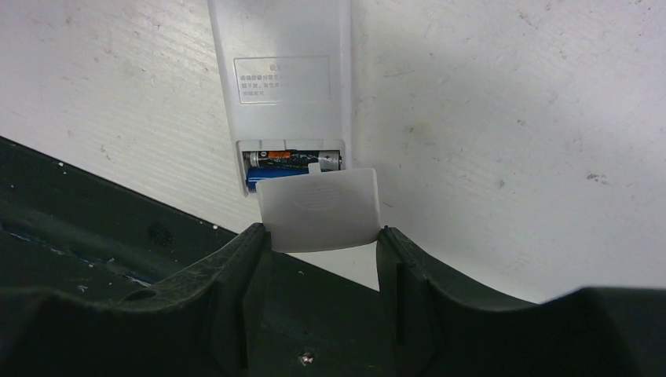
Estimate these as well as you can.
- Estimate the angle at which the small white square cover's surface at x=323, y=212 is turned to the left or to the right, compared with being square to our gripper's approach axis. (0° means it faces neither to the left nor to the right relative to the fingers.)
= Left by 3°.
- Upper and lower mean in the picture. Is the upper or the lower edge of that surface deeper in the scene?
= Lower.
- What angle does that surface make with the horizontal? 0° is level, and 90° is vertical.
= 8°.
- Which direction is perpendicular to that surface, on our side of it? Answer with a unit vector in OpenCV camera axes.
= (-0.03, 0.34, -0.94)
